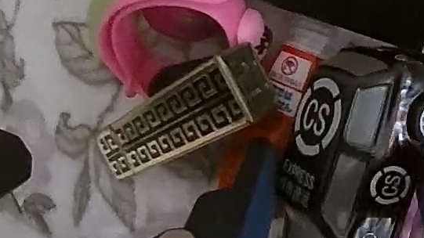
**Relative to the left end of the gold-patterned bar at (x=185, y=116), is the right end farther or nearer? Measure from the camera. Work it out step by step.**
Ends: right (x=267, y=73); left (x=103, y=159)
Axis, left to right (right, down, forward): [0.61, -0.31, -0.73]
Result: Nearer

